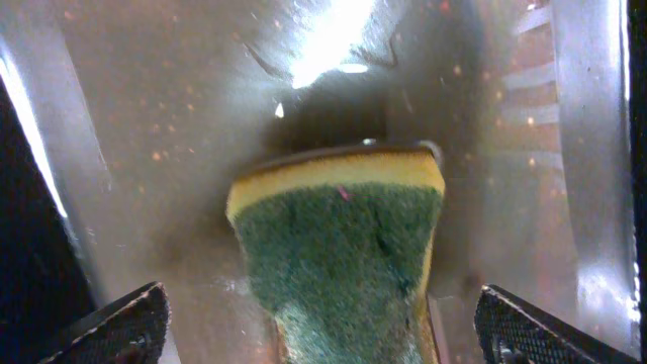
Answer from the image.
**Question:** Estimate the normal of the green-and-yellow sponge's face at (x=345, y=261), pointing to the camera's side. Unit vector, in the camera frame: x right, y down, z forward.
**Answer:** (-0.06, 0.22, -0.97)

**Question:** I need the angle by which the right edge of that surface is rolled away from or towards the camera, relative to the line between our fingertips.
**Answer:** 3 degrees towards the camera.

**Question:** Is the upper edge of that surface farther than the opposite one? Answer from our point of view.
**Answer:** No.

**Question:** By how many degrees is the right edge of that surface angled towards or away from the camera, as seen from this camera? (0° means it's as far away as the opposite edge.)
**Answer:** 0 degrees.

